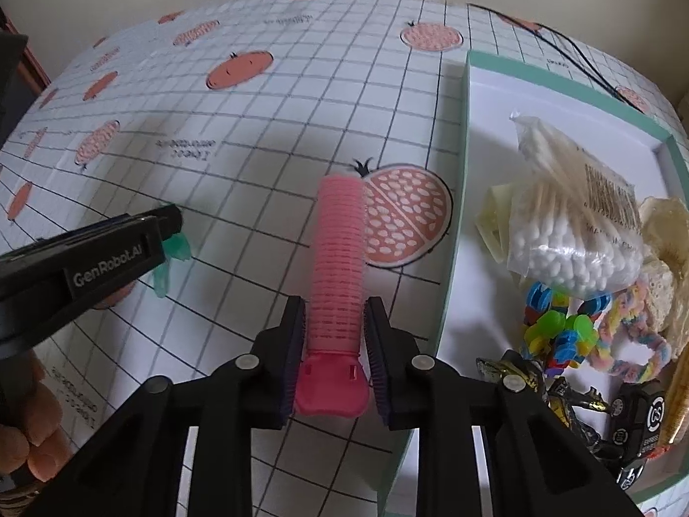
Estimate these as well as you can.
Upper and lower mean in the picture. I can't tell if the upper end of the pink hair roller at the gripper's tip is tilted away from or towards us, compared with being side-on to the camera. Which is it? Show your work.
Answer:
Ends: upper (342, 175); lower (331, 416)
Axis, lower to upper (right, down, forward): (0.03, -0.93, 0.36)
Result: Away
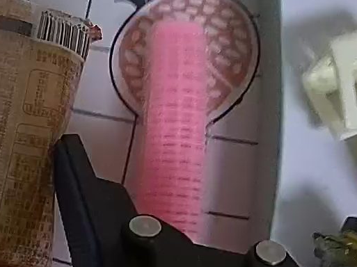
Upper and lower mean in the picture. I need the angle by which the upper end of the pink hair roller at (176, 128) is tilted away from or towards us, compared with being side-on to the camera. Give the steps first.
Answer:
Ends: upper (177, 19); lower (167, 237)
Axis, lower to upper (right, down, forward): (0.02, -0.94, 0.33)
Result: Away by 21°
